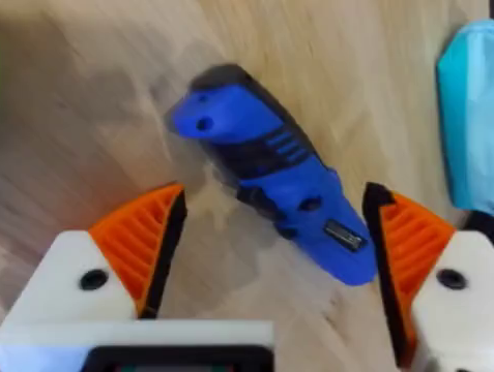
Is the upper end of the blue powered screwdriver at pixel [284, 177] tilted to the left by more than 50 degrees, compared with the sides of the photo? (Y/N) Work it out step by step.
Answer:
Ends: upper [202, 72]; lower [366, 284]
Result: N
